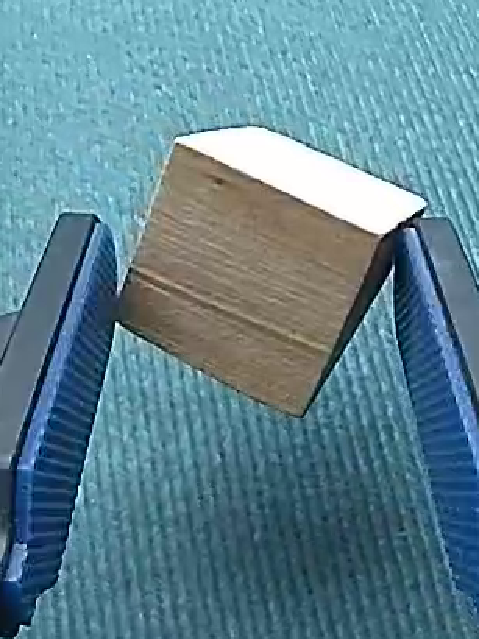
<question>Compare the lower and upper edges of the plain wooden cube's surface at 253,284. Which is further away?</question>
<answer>The lower edge</answer>
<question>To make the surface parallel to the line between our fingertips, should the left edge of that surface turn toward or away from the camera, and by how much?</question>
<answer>Turn it toward the camera by 23°</answer>
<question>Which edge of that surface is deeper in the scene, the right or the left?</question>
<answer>The left edge</answer>
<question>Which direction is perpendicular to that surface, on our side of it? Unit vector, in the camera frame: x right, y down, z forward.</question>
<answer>(-0.39, 0.30, -0.87)</answer>
